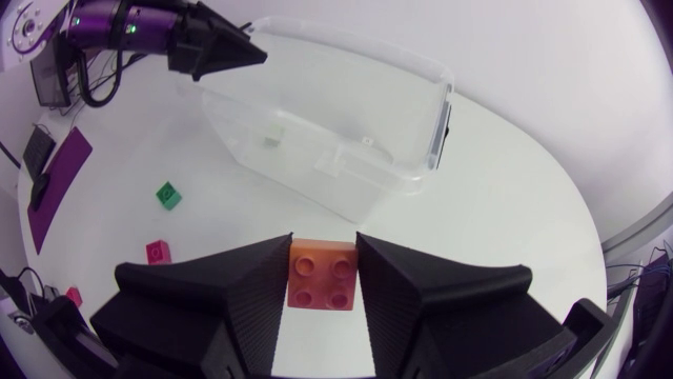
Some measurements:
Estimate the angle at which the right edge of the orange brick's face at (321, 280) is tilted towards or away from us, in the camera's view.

0 degrees

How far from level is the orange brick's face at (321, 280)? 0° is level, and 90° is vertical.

28 degrees

